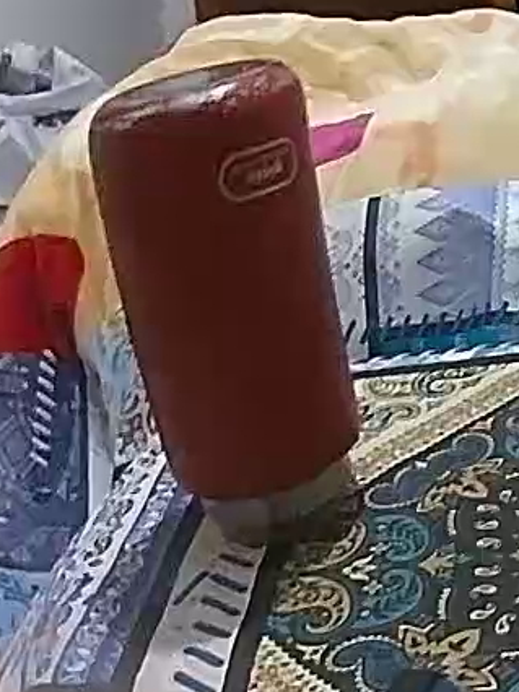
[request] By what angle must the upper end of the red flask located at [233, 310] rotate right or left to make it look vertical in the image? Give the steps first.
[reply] Ends: upper [193, 69]; lower [294, 547]
Result: turn it 12° right
